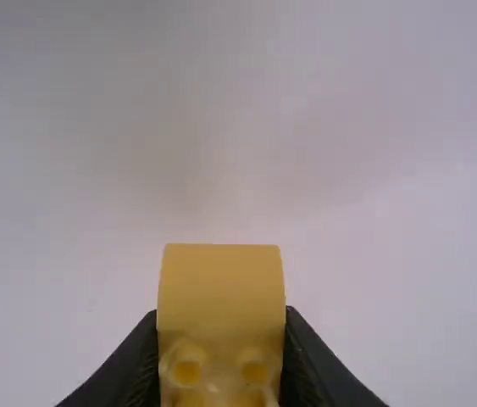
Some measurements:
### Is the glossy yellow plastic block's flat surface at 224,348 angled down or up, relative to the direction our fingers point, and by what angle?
27° up.

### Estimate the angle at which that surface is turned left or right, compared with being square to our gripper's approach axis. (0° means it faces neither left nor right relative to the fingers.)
1° right.

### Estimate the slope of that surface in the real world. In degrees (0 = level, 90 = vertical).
34°.

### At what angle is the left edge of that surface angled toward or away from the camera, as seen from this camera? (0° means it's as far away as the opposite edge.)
2° toward the camera.

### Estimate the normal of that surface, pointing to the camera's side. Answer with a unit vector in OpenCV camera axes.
(0.07, -0.03, -1.00)

